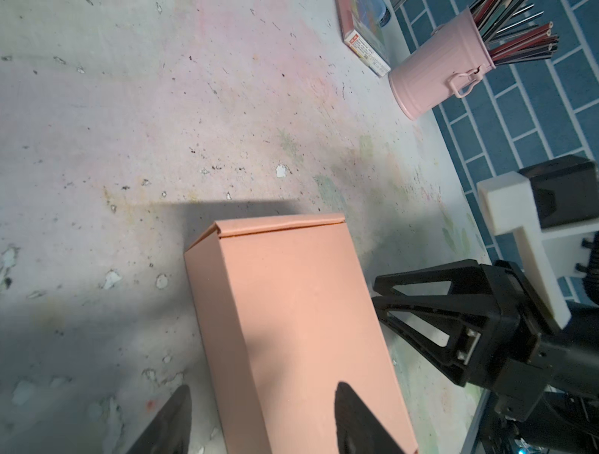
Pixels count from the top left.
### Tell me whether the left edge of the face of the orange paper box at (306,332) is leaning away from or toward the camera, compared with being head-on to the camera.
Toward

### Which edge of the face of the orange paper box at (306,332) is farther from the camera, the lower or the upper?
Upper

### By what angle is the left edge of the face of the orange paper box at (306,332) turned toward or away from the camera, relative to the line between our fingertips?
Toward by 35 degrees

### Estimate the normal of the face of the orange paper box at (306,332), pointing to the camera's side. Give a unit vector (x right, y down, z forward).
[0.68, -0.41, -0.60]

